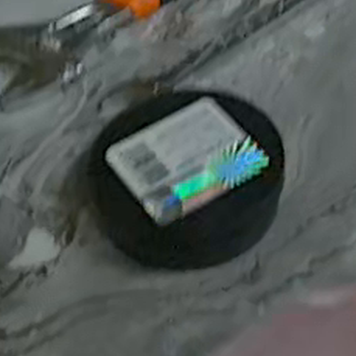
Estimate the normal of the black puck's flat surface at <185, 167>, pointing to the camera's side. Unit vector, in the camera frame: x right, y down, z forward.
[-0.10, -0.69, -0.72]
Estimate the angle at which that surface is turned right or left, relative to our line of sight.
8° left
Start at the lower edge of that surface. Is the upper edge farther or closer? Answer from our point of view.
farther
